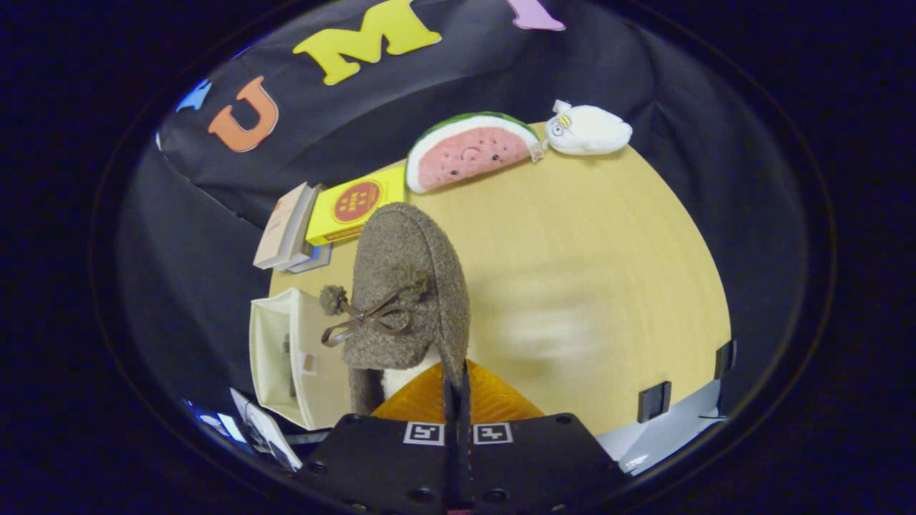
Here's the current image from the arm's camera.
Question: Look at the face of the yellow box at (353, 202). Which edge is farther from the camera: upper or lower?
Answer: The upper edge

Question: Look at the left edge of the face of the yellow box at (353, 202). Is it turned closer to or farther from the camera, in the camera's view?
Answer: Farther from the camera

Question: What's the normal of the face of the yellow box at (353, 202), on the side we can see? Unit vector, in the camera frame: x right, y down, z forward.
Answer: x=-0.15, y=-0.39, z=-0.91

